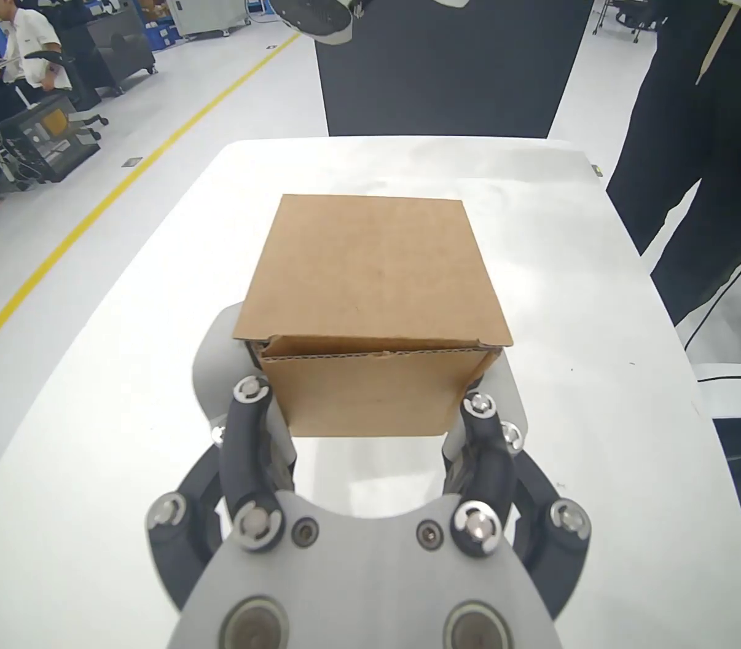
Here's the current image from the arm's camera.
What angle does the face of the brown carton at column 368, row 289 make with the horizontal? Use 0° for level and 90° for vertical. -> 8°
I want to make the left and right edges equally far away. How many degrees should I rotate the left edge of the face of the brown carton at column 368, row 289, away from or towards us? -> Turn it 3° away from us
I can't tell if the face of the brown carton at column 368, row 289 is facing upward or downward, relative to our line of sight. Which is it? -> Up
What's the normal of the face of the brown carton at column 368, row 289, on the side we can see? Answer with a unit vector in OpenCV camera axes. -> [0.04, -0.62, -0.79]
